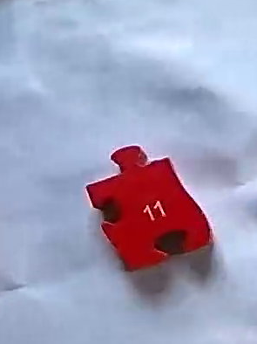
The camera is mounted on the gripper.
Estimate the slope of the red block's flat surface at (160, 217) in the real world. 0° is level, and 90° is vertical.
3°
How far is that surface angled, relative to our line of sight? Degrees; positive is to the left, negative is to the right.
7
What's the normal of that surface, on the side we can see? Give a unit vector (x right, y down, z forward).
(-0.17, -0.16, -0.97)
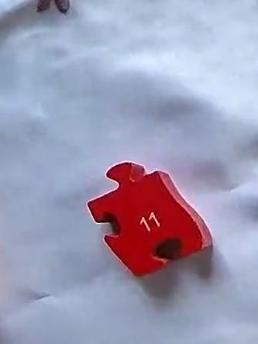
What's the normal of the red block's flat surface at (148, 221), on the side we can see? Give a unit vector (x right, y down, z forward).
(-0.32, -0.10, -0.94)
